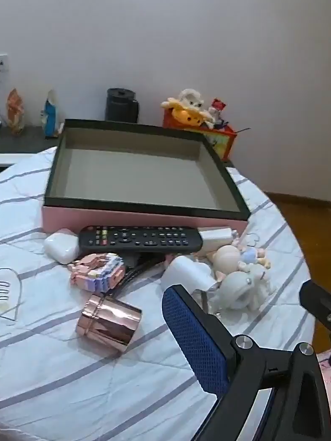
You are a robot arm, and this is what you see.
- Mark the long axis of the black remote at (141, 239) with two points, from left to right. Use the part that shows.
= (78, 239) and (202, 238)
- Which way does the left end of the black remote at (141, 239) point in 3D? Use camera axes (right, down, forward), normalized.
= (-0.97, 0.00, -0.25)
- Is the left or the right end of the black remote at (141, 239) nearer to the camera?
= Left
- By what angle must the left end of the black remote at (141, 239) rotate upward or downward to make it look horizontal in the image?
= 0°
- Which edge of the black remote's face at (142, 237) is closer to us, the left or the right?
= Left
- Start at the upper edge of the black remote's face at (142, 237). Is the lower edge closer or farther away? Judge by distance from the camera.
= Closer
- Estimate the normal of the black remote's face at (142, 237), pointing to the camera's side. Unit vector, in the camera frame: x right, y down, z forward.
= (0.15, -0.80, -0.58)
